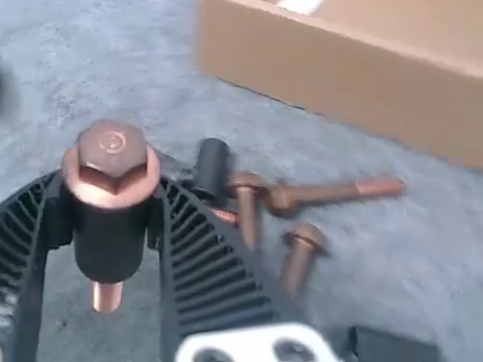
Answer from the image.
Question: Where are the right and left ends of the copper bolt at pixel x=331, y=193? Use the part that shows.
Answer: x=404, y=183 and x=264, y=201

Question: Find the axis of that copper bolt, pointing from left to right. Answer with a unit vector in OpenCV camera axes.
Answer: [0.92, -0.13, 0.36]

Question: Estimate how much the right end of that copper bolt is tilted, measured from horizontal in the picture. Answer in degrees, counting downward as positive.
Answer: -7

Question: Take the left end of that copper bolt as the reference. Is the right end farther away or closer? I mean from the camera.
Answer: Farther away

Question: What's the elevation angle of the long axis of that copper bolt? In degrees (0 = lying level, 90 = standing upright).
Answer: 6°

